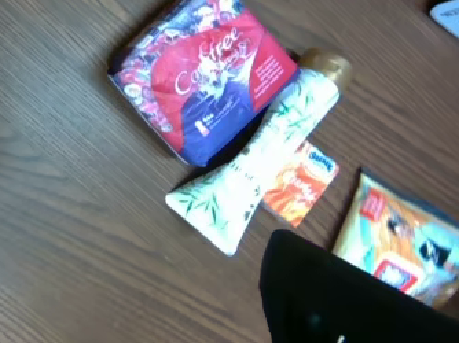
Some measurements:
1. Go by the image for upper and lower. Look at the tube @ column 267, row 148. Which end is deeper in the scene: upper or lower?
the upper end
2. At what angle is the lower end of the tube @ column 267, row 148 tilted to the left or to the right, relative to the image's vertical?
39° to the left
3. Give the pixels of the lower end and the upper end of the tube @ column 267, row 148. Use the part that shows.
column 199, row 232 and column 341, row 57
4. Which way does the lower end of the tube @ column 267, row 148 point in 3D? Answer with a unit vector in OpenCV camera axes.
x=-0.60, y=0.78, z=-0.21
